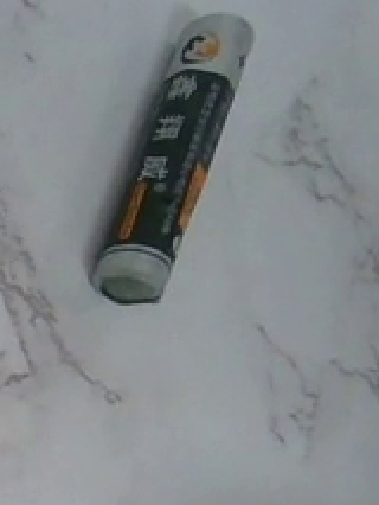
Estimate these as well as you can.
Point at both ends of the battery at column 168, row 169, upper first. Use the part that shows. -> column 224, row 16 and column 120, row 302
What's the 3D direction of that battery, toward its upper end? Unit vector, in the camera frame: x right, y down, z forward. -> (0.21, -0.81, 0.55)
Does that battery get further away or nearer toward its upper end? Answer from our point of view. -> further away
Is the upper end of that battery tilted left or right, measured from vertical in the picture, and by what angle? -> 20° right
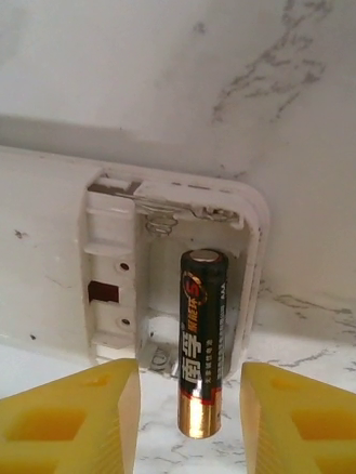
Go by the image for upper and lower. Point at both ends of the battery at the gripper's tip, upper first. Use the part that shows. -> column 205, row 249 and column 197, row 437
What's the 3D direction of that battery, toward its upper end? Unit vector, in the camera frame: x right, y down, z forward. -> (0.02, -0.93, -0.38)
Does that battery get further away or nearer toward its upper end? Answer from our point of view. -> nearer
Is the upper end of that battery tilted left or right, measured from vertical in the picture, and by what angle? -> 2° right
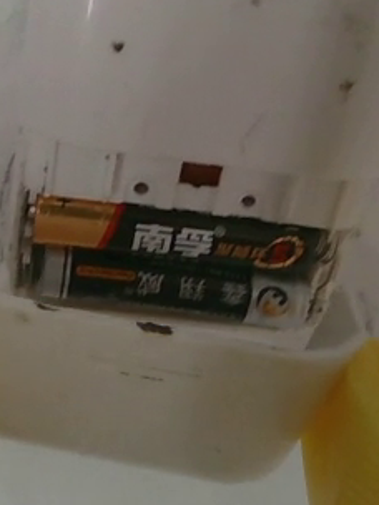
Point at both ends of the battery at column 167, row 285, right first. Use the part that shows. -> column 309, row 305 and column 31, row 266
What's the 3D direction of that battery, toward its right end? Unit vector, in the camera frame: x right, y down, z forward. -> (0.96, 0.13, 0.23)
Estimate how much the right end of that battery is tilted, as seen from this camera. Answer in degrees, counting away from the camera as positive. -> 12
